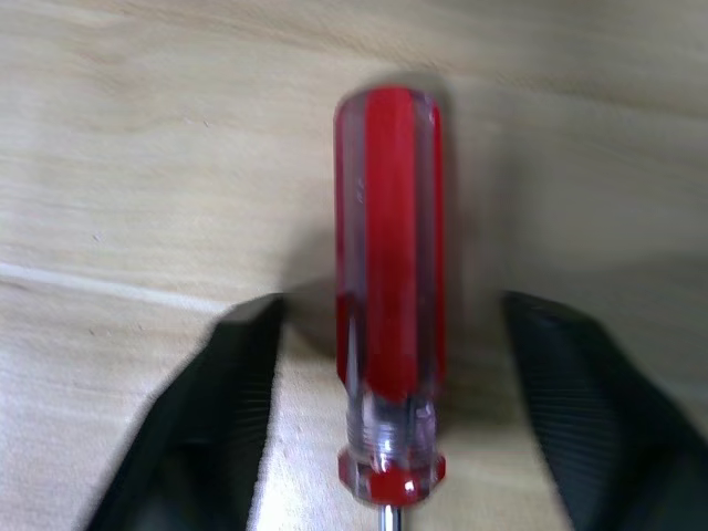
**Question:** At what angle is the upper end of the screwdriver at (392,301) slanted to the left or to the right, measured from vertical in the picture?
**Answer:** 0°

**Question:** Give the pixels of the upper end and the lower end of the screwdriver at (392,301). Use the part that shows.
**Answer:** (392,86) and (391,530)

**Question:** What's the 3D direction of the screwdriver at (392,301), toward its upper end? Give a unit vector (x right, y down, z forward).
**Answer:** (0.00, -1.00, -0.01)

